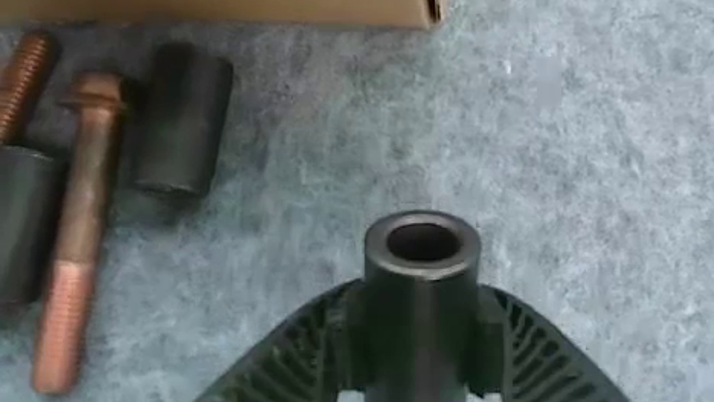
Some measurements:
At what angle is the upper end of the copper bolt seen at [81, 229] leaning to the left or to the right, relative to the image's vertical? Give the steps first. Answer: Ends: upper [111, 74]; lower [51, 393]
Result: 11° right
